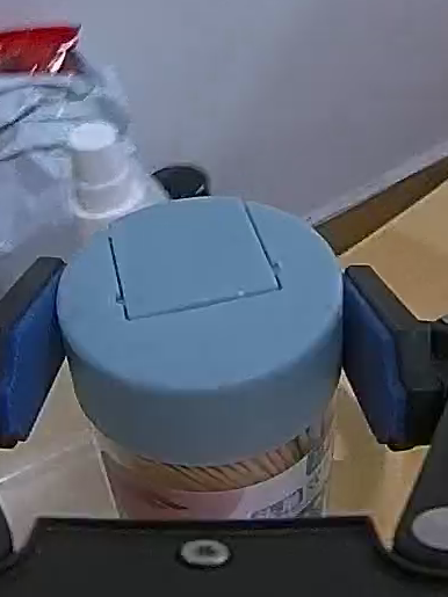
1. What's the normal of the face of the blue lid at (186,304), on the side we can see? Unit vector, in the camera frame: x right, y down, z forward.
[0.01, -0.71, -0.71]
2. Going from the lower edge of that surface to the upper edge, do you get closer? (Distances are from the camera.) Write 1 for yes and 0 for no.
0
